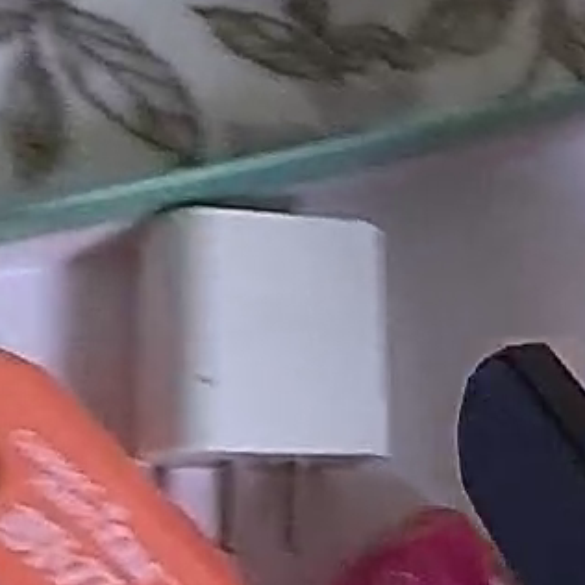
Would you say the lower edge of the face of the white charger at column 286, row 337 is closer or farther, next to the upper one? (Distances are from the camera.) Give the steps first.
Normal (right, down, forward): [0.43, -0.24, -0.87]
Result: closer

